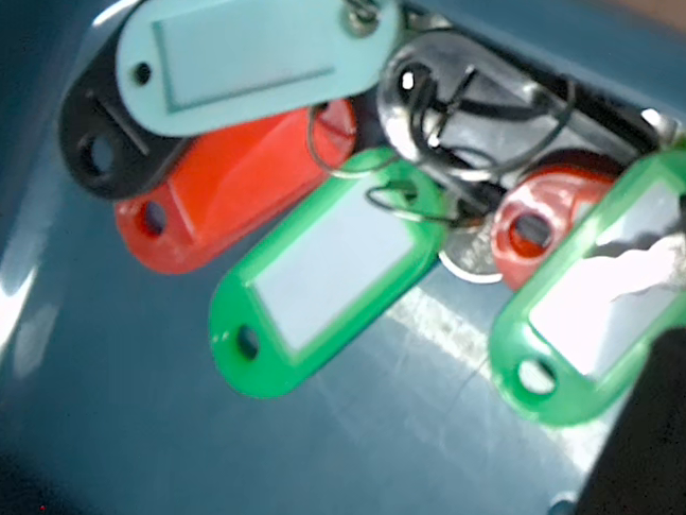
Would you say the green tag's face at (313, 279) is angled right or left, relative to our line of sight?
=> left
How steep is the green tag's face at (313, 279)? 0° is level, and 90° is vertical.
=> 2°
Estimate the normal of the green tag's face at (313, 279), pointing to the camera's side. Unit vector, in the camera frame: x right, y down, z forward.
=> (-0.56, 0.28, -0.78)
